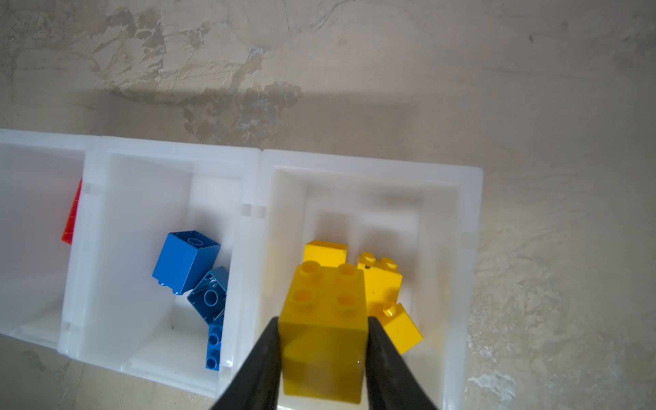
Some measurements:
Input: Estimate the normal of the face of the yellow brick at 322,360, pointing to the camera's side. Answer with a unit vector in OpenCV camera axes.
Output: x=-0.06, y=0.21, z=-0.98
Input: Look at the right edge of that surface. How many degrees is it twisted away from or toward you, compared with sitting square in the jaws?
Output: 5° toward me.
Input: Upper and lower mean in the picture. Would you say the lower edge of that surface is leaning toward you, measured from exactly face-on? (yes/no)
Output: No.
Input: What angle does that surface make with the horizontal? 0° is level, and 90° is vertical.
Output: 16°.
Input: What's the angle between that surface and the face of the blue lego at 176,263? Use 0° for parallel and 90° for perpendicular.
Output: 15°.
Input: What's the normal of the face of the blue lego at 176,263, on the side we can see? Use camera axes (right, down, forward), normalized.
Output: x=-0.14, y=-0.04, z=-0.99
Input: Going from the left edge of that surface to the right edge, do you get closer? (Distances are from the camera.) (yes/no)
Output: Yes.
